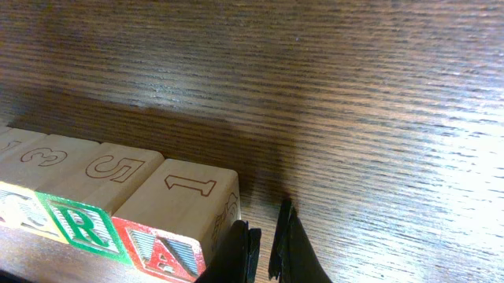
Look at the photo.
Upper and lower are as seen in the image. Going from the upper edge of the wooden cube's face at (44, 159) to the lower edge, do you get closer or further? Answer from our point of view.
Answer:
closer
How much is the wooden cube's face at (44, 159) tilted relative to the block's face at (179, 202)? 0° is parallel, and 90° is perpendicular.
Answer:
4 degrees
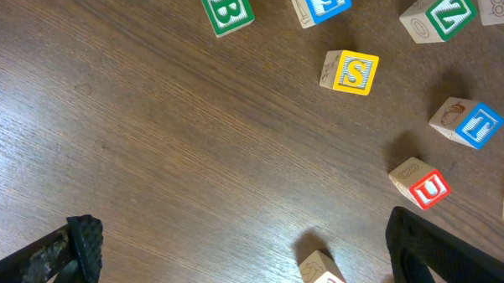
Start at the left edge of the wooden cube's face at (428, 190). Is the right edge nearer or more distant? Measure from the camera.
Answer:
more distant
